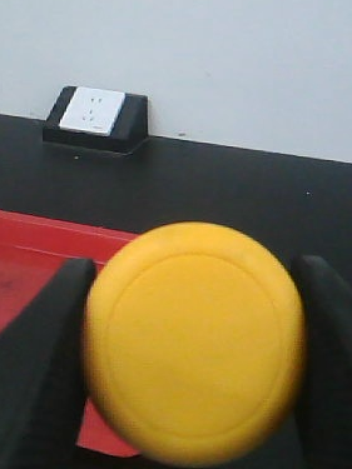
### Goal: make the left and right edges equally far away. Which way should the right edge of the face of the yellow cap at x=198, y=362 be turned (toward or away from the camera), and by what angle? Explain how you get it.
Normal (right, down, forward): x=0.00, y=-0.20, z=-0.98
Result: Turn it toward the camera by 2°.

